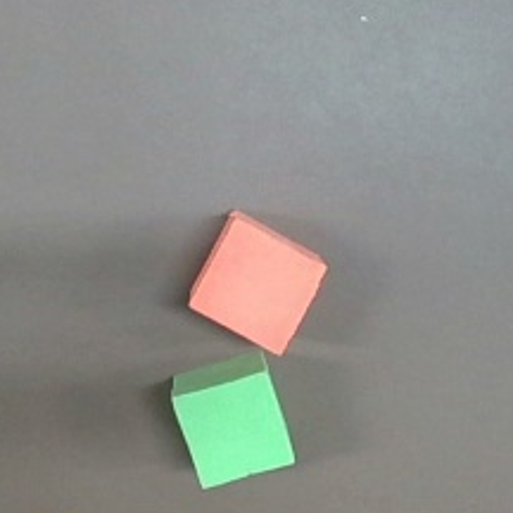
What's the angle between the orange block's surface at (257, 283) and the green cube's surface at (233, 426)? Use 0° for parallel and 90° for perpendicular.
1 degree.

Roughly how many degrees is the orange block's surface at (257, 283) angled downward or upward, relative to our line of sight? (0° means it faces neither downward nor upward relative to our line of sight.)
8 degrees down.

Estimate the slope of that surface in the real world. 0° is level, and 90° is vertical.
1 degree.

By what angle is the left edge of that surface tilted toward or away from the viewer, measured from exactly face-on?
2 degrees toward.

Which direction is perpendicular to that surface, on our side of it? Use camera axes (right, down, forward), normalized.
x=0.03, y=0.11, z=-0.99

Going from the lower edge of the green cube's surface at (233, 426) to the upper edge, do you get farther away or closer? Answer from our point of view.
Closer.

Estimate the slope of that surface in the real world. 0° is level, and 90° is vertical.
1 degree.

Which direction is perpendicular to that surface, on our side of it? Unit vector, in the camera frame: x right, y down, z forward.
x=0.02, y=0.12, z=-0.99

